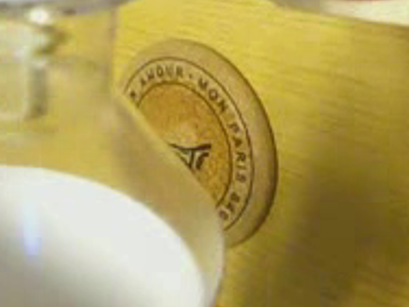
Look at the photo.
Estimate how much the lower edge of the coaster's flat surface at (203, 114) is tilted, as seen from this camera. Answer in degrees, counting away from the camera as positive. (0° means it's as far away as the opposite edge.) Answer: 4
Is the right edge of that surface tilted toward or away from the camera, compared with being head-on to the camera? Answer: Toward the camera.
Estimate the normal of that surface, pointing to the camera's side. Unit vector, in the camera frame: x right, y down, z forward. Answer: [-0.68, 0.09, -0.73]
